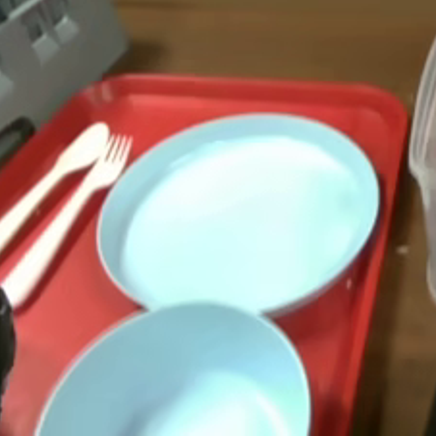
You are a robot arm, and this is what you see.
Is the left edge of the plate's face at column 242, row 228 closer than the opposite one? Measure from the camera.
No

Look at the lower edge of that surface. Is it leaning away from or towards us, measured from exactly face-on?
Towards us

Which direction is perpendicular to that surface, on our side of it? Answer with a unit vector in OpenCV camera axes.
(-0.20, -0.69, -0.69)

